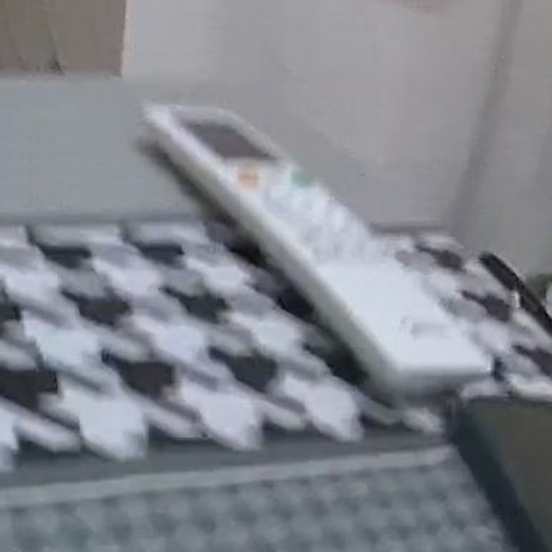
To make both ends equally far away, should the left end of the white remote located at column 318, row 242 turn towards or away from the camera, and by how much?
turn it towards the camera by 45°
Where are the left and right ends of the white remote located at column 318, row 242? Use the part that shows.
column 156, row 99 and column 462, row 404
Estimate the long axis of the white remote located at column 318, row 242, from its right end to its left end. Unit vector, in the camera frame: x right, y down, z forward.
[-0.50, -0.53, 0.68]
